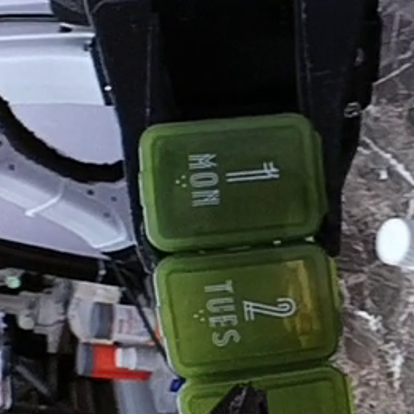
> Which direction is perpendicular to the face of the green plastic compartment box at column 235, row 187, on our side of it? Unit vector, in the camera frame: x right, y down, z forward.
(-0.09, -0.01, -1.00)
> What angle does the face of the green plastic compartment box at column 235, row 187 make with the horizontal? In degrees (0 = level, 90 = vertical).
61°
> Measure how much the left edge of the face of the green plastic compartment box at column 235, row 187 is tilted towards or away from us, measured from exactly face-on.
2° away
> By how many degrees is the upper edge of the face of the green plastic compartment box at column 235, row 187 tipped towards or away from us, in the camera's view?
3° away
